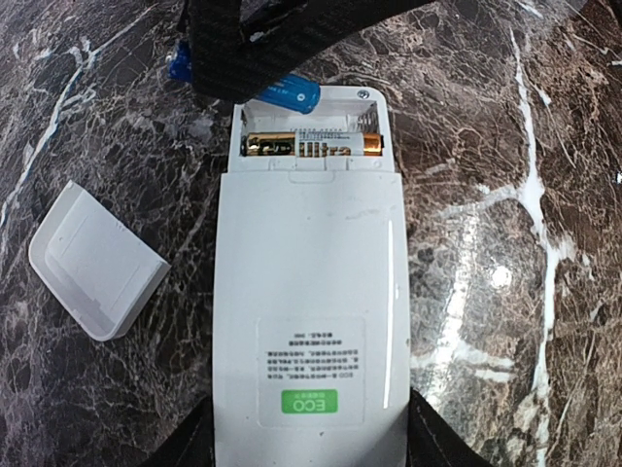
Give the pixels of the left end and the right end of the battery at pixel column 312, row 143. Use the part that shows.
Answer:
column 242, row 145 and column 382, row 144
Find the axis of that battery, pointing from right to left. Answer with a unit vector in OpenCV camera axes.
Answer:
[-1.00, 0.00, 0.02]
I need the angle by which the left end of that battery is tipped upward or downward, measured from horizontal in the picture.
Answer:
0 degrees
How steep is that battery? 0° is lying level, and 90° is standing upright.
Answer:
1 degree
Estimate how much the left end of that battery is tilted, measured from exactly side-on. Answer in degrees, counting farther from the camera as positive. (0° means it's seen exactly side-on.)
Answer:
1
